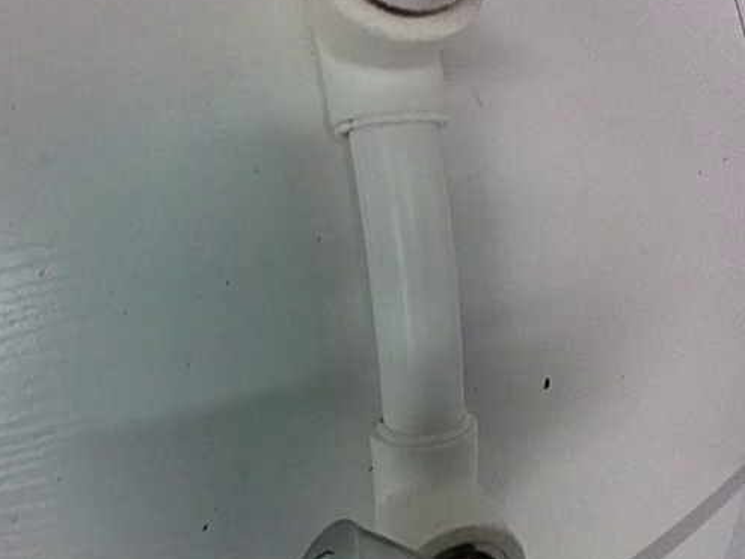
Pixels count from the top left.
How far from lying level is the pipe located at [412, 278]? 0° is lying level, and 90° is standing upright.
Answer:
1 degree
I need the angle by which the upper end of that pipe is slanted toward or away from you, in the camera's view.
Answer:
toward by 8 degrees
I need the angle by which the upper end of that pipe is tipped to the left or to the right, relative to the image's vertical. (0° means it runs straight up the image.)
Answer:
left by 7 degrees
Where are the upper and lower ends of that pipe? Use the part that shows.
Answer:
[388, 122] and [425, 435]
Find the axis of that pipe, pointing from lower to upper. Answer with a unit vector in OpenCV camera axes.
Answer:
(-0.12, -0.99, -0.12)
